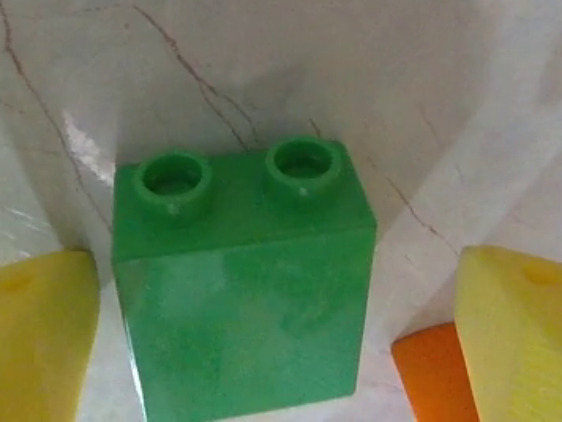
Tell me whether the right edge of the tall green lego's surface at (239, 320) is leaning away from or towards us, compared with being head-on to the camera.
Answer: away
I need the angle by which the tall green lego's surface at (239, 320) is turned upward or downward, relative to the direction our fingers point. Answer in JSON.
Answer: {"direction": "down", "degrees": 4}
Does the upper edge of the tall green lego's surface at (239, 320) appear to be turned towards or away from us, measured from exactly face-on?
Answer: towards
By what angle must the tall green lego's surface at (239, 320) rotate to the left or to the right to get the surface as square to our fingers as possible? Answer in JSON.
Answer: {"turn": "left", "degrees": 11}
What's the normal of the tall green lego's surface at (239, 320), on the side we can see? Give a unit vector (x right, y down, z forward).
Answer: (0.21, 0.70, -0.69)
